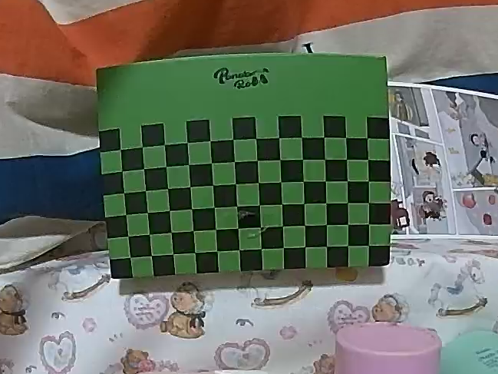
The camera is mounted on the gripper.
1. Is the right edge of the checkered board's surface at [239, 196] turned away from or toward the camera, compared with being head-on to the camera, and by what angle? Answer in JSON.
{"direction": "away", "degrees": 1}
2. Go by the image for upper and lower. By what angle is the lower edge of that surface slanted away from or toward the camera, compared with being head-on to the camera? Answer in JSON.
{"direction": "away", "degrees": 4}
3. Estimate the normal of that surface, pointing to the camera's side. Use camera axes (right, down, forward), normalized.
[0.04, 0.05, -1.00]
